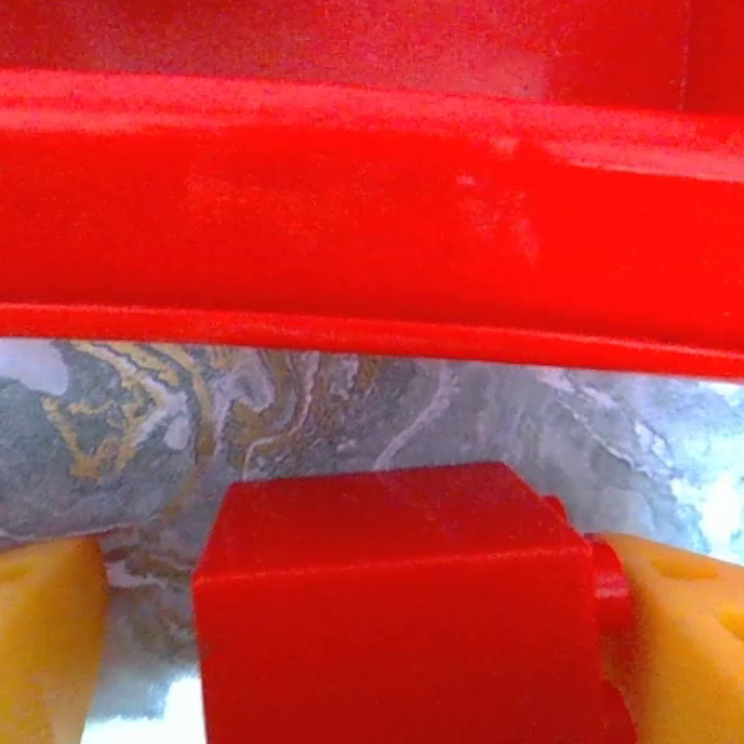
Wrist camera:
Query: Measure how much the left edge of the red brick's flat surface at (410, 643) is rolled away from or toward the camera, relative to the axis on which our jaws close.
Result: 2 degrees toward the camera
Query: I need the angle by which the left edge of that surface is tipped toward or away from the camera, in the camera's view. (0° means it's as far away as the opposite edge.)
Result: 8 degrees toward the camera
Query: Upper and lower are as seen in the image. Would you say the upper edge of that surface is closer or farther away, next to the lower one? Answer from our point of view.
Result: closer
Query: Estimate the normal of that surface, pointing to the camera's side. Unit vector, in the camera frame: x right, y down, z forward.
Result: [0.09, 0.10, -0.99]
